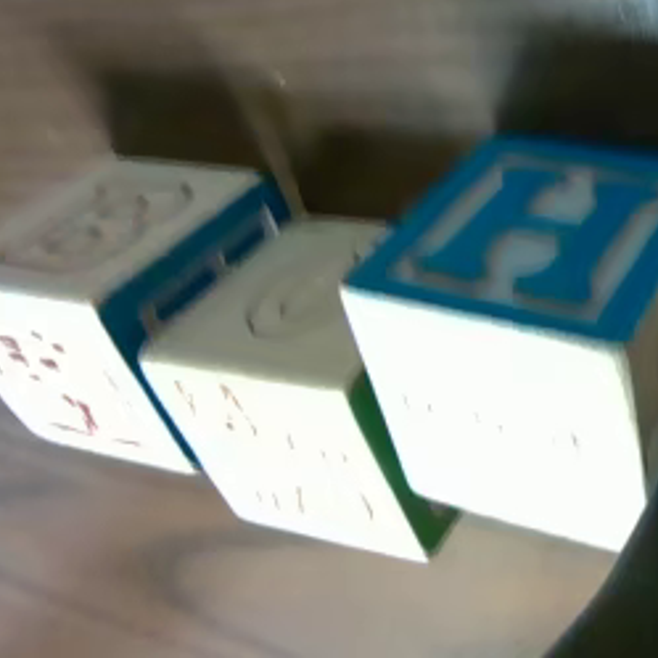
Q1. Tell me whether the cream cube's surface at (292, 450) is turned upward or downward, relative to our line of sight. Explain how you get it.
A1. Normal (right, down, forward): [-0.54, 0.63, -0.55]
Result: downward

